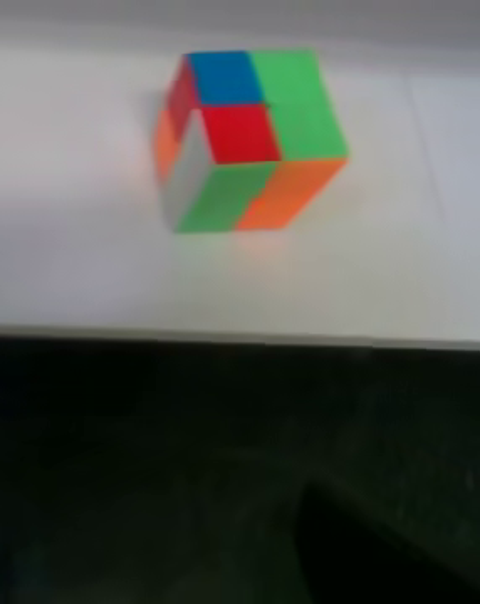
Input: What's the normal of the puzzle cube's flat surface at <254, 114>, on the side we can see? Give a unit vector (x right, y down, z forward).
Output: x=0.35, y=-0.39, z=-0.85
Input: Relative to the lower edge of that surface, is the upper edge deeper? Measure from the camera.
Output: yep
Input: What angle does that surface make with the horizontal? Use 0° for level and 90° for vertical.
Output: 2 degrees
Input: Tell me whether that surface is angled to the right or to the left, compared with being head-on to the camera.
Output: right
